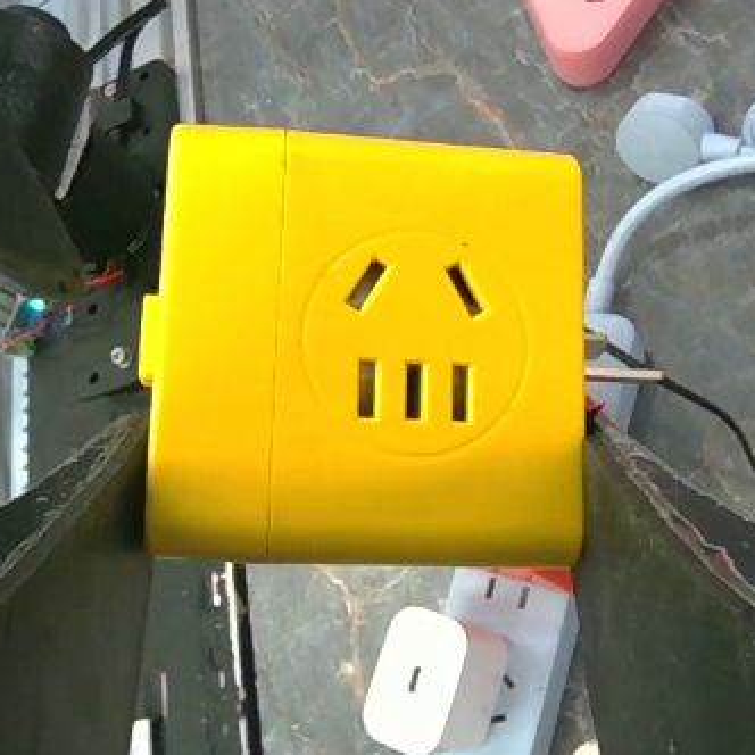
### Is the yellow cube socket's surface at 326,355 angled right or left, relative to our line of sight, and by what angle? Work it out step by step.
Normal (right, down, forward): x=0.15, y=-0.11, z=-0.98
Result: right by 6°

